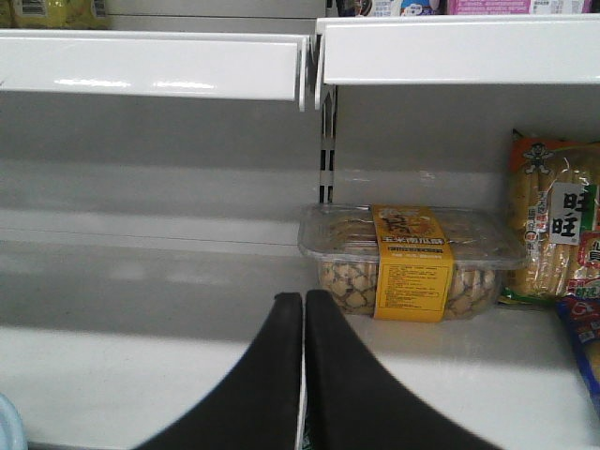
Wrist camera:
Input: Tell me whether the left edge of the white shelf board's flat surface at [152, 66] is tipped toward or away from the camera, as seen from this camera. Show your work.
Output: Normal (right, down, forward): [-0.09, 0.09, -0.99]
Result: away
